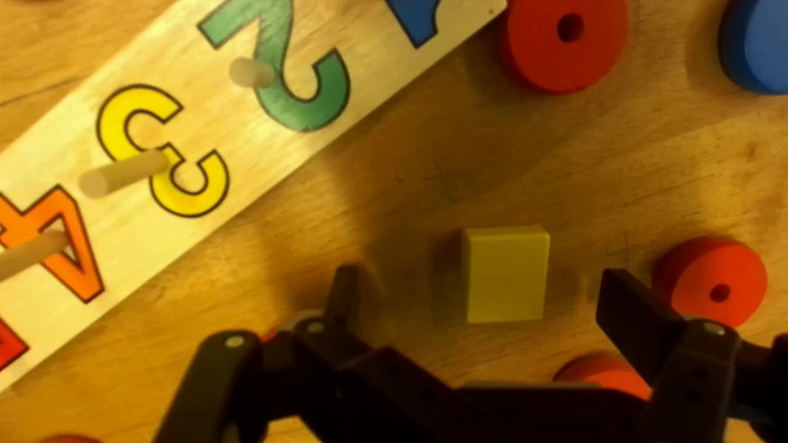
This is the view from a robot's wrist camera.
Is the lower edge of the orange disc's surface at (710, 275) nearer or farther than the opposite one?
Farther
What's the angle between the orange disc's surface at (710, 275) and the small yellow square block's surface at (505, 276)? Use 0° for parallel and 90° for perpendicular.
3 degrees
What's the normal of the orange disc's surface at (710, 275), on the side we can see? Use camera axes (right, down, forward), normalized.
x=0.04, y=0.28, z=-0.96
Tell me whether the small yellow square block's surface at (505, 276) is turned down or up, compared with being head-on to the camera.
Down
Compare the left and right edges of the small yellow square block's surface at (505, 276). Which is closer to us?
Left
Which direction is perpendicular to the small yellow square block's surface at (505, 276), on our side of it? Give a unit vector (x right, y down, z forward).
x=0.08, y=0.31, z=-0.95
